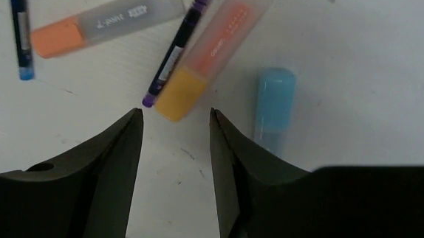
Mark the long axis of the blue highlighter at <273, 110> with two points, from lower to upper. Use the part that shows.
<266, 153> and <280, 68>

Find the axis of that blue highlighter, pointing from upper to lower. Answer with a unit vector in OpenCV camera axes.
(-0.05, 0.83, 0.55)

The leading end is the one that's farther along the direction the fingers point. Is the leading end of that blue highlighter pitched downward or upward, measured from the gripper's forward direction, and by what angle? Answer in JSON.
{"direction": "up", "degrees": 66}

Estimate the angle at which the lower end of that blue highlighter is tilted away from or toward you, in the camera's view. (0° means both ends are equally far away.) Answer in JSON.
{"direction": "away", "degrees": 31}

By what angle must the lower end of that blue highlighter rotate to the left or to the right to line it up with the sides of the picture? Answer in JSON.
{"turn": "right", "degrees": 9}

